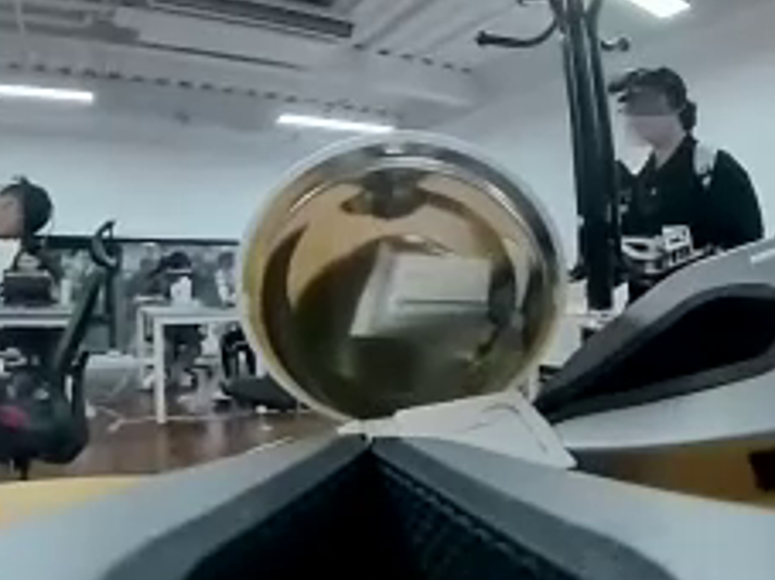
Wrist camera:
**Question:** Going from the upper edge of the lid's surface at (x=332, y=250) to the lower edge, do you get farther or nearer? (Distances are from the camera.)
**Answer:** Farther.

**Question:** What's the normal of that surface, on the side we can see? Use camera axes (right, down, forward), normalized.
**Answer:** (0.01, 0.37, -0.93)

